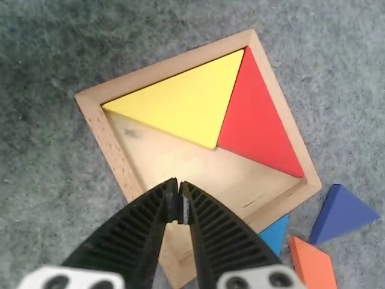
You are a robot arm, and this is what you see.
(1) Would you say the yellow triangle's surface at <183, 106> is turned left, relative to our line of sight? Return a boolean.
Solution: False
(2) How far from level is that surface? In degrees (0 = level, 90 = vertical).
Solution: 1 degree.
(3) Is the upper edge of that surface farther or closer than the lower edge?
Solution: Farther.
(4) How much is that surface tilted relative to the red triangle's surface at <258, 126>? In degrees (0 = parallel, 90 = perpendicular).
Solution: 4 degrees.
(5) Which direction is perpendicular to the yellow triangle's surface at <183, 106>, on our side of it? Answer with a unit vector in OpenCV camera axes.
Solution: (0.29, -0.08, -0.95)
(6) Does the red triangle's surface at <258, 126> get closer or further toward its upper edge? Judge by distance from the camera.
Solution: Further.
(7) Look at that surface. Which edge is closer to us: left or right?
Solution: Left.
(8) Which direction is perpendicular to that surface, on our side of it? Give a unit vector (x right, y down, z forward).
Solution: (0.34, -0.12, -0.93)
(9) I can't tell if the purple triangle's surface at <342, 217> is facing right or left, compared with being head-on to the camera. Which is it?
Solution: Right.
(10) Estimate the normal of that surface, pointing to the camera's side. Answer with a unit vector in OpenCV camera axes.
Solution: (0.28, -0.05, -0.96)
